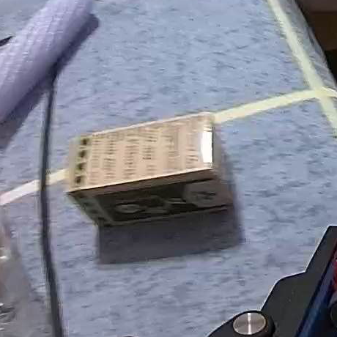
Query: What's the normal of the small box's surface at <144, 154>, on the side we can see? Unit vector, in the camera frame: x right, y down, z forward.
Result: (-0.33, -0.53, -0.78)
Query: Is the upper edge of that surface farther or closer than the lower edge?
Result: Farther
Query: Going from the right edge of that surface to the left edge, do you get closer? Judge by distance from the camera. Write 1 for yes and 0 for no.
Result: 0
